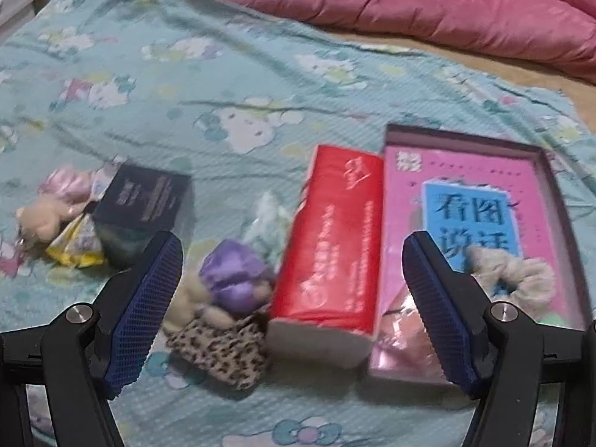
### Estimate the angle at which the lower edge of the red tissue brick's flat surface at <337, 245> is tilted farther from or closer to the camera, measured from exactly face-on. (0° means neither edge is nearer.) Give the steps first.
Normal (right, down, forward): x=0.08, y=-0.58, z=-0.81
Result: 33° closer to the camera

